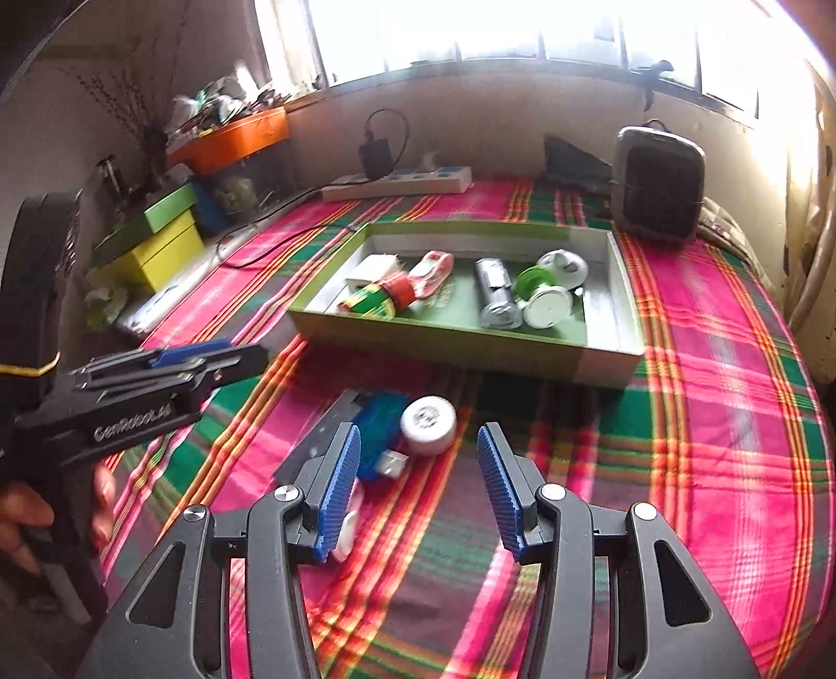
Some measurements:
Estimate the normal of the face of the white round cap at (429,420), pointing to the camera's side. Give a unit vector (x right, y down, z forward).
x=-0.13, y=-0.68, z=-0.72

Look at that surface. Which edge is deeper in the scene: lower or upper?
upper

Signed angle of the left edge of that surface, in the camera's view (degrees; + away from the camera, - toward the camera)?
7

